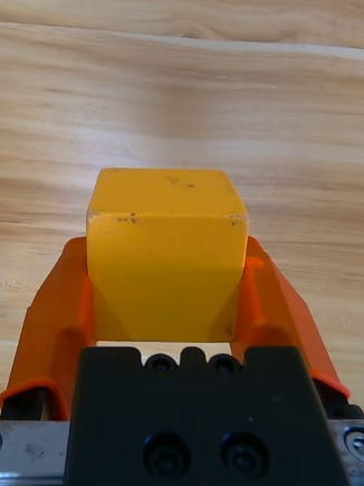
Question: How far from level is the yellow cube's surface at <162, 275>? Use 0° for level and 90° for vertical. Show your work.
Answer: Normal (right, down, forward): x=0.07, y=0.43, z=-0.90
Up: x=0.02, y=0.39, z=-0.92
Result: 4°

